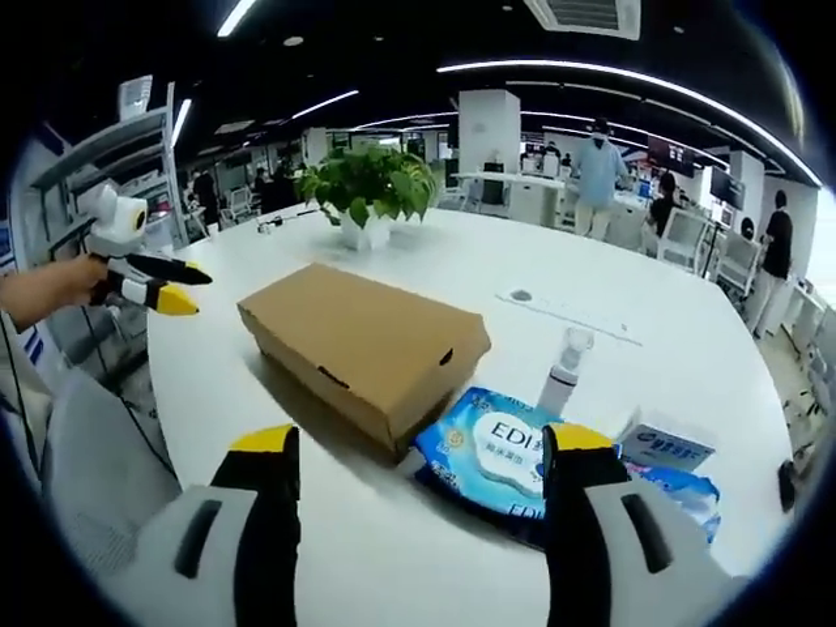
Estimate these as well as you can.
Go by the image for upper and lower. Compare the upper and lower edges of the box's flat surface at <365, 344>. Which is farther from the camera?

The upper edge.

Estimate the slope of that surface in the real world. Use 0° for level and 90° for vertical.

1°.

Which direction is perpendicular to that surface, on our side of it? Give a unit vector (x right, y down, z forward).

[-0.04, -0.83, -0.56]

